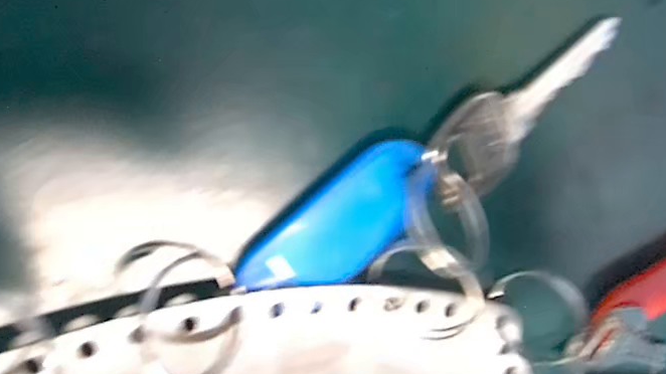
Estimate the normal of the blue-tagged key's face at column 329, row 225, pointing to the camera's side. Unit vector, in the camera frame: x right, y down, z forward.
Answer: [0.47, 0.45, -0.76]
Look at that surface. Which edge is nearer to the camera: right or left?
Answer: The left edge.
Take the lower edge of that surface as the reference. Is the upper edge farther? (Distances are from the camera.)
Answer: No.
